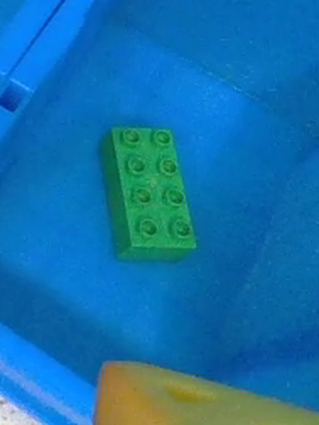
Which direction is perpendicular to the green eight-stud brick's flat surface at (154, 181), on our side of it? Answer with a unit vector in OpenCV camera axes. [0.39, -0.38, -0.84]
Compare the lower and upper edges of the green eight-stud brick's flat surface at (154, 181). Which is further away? upper
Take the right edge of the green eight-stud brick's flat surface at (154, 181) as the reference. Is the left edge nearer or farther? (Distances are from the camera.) nearer
